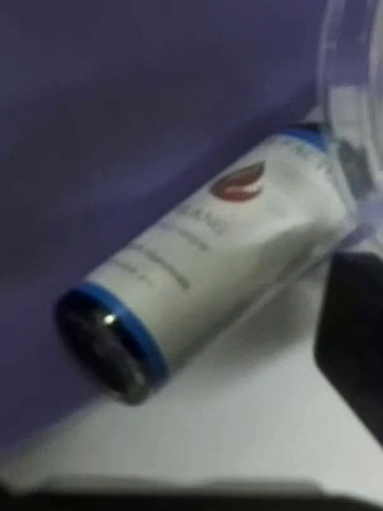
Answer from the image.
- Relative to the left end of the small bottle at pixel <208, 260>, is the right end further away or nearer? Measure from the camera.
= further away
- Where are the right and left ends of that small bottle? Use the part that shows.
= <339, 146> and <84, 367>
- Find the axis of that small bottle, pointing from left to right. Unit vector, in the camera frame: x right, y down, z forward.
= (0.66, -0.60, 0.45)
